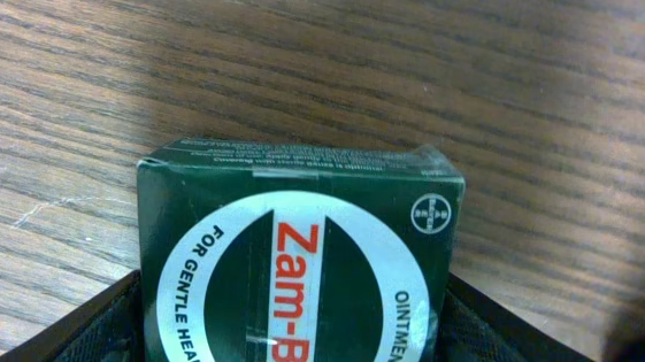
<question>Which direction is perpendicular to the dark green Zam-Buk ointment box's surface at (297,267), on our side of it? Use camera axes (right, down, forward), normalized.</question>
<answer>[0.10, 0.25, -0.96]</answer>
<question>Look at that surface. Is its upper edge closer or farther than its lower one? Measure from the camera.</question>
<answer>Closer.</answer>
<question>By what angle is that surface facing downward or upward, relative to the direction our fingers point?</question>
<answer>Upward by 15°.</answer>
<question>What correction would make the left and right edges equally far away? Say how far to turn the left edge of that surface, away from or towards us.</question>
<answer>Turn it away from us by 2°.</answer>
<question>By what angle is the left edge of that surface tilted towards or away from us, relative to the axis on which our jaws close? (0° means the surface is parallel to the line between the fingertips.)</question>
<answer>Away from us by 1°.</answer>
